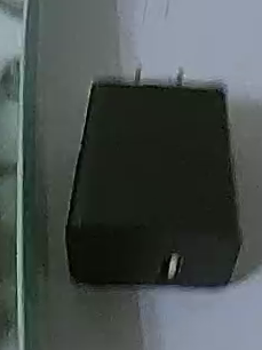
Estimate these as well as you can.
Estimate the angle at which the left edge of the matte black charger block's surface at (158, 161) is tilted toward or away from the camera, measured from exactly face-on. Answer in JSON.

{"direction": "toward", "degrees": 5}

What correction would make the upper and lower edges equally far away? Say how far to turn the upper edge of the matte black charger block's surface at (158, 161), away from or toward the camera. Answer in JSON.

{"turn": "toward", "degrees": 39}

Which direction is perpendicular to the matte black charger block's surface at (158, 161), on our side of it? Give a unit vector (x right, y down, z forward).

(0.04, -0.61, -0.79)

